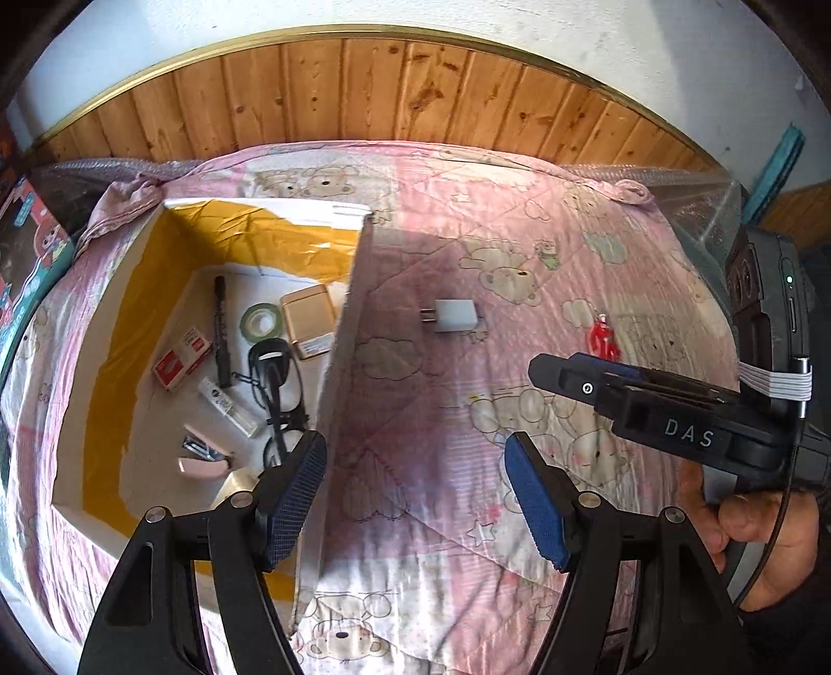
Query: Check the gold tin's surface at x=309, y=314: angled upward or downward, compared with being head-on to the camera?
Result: up
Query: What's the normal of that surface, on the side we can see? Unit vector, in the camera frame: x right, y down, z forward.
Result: x=0.19, y=-0.37, z=-0.91
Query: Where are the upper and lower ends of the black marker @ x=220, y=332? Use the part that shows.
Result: x=219, y=275 and x=225, y=388
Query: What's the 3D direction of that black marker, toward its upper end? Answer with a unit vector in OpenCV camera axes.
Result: x=-0.32, y=-0.88, z=0.36
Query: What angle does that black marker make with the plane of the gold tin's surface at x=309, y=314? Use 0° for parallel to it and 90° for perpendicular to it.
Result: 4°
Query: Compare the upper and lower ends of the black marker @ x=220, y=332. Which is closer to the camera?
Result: lower
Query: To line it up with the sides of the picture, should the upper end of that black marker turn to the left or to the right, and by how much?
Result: turn it 3° right
